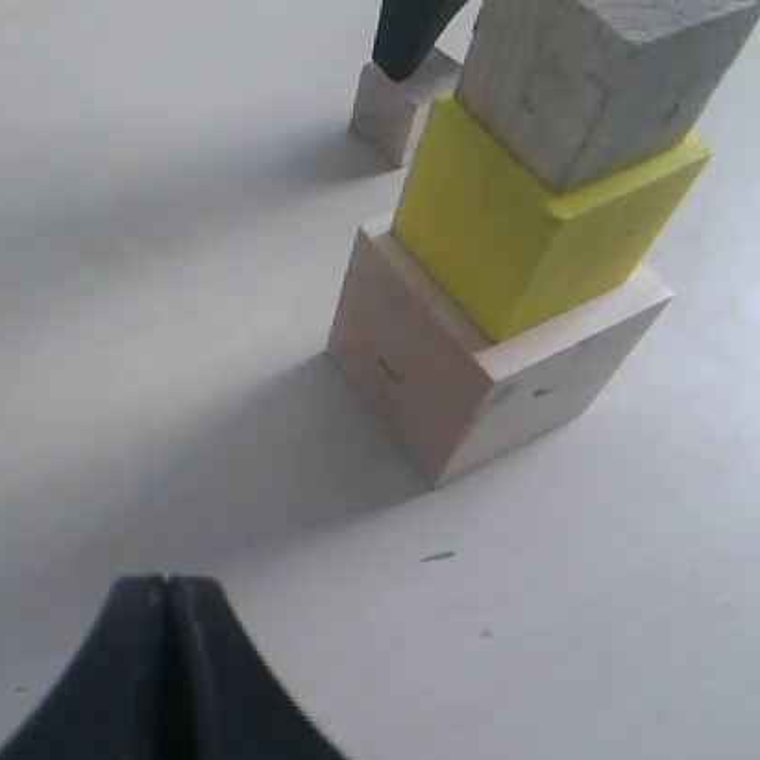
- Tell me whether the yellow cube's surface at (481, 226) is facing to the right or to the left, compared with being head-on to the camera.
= To the left.
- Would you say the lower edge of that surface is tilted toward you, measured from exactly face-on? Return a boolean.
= False
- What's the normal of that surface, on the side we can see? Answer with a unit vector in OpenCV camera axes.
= [-0.78, 0.39, -0.48]
